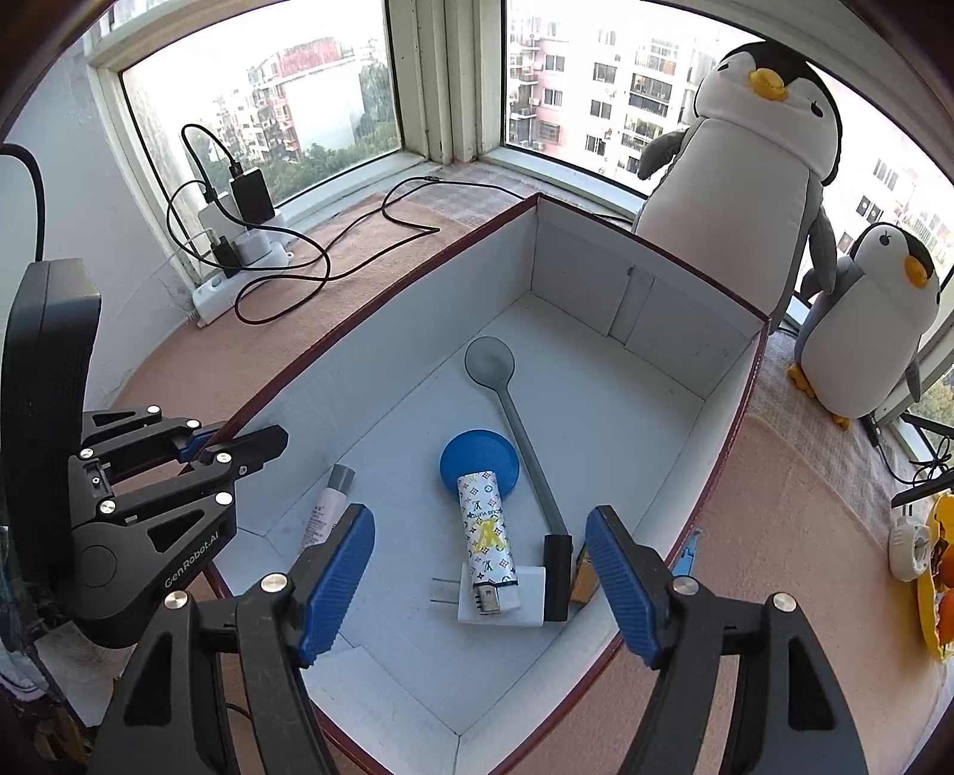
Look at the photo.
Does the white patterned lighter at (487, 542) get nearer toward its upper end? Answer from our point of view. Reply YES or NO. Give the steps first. Ends: upper (474, 472); lower (500, 612)
Axis, lower to upper (right, down, forward): [-0.17, -0.78, 0.60]
Result: NO
